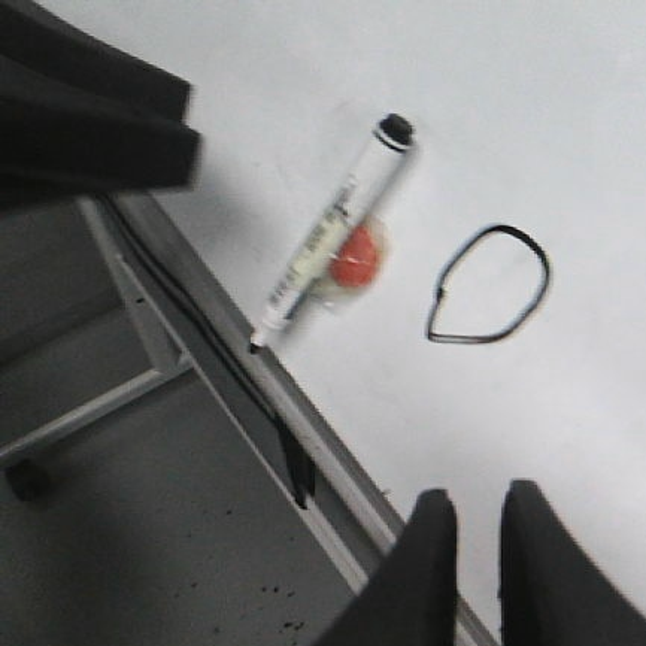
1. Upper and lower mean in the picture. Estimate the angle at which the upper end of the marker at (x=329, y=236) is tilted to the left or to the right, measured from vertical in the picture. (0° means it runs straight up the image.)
35 deg to the right
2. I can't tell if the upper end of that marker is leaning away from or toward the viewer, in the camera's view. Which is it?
toward the viewer
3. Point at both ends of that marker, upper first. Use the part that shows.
(x=409, y=122) and (x=248, y=350)
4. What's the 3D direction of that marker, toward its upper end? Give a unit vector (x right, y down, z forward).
[0.50, -0.67, -0.55]
